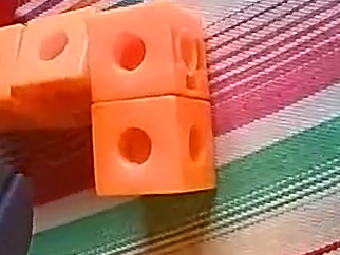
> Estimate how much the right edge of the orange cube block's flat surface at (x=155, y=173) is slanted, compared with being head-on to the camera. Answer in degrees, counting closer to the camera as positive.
25
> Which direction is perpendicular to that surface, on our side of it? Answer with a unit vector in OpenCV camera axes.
(-0.40, -0.02, -0.92)
